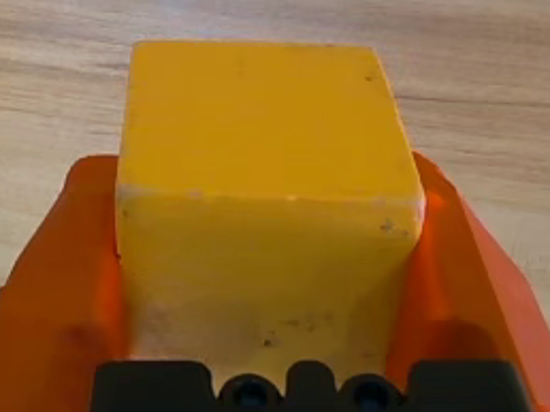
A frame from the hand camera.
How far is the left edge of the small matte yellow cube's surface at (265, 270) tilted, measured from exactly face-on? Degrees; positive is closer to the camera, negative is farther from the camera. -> 3
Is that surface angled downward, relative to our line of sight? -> yes
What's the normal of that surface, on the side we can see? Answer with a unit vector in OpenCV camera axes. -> [0.05, 0.59, -0.81]
